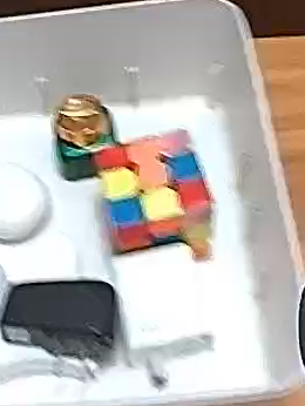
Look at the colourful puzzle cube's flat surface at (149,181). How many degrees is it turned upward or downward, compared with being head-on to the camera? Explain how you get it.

Normal (right, down, forward): x=-0.08, y=-0.53, z=-0.85
Result: Upward by 34°.

